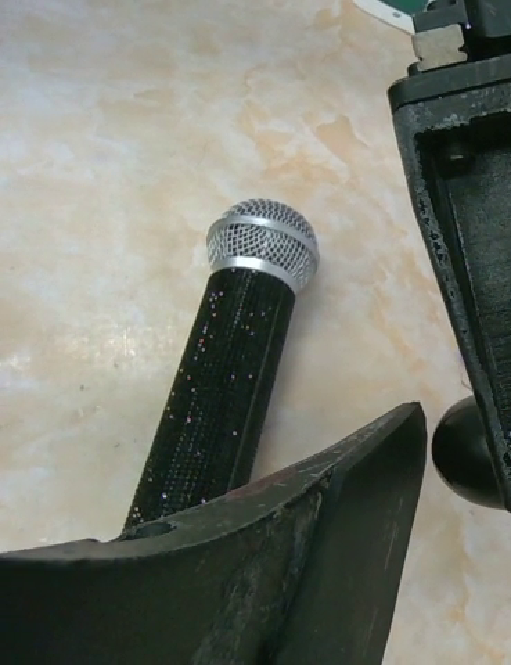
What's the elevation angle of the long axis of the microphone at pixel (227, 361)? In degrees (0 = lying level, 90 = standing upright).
5°.
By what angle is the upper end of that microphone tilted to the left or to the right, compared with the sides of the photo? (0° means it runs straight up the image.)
Right by 19°.
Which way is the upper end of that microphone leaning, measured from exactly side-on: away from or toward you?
Away.
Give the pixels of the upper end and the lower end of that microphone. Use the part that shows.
(281, 203) and (169, 534)
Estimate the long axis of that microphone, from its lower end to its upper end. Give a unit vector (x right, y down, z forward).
[0.26, -0.89, 0.38]
